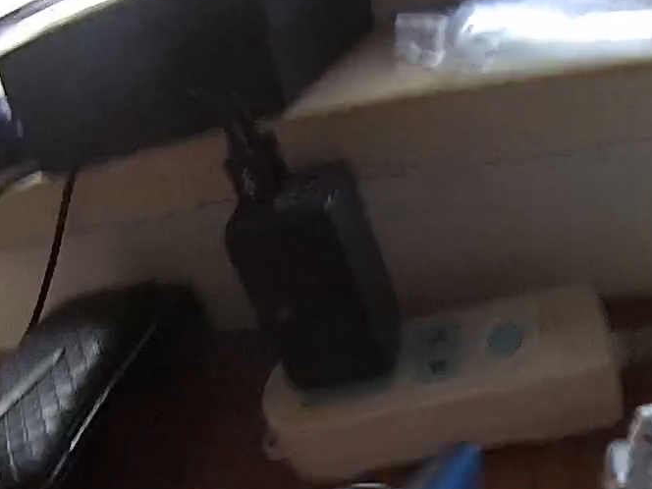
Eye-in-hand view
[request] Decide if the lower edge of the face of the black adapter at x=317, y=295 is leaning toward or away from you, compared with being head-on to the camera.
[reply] away
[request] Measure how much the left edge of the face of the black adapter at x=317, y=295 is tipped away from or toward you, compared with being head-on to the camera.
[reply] 11 deg away
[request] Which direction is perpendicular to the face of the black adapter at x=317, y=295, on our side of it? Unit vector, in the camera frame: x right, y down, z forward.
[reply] (-0.15, 0.47, -0.87)
